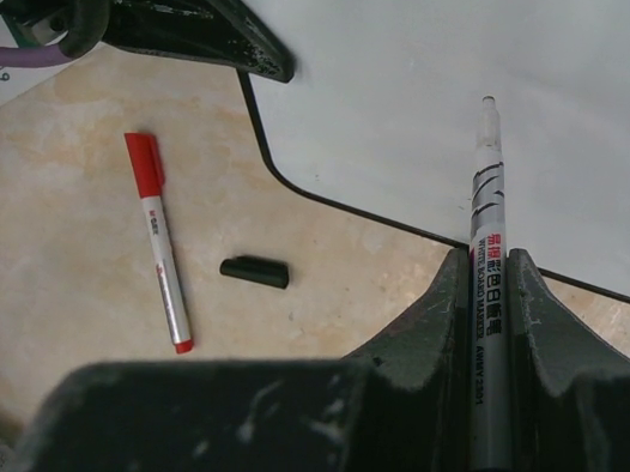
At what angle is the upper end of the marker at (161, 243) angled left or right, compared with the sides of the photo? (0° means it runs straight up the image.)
11° left.

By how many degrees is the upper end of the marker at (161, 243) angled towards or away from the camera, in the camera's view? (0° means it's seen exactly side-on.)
0°.

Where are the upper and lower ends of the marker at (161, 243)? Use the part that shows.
(139, 132) and (182, 353)

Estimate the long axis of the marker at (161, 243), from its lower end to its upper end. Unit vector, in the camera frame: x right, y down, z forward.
[-0.19, -0.98, -0.04]

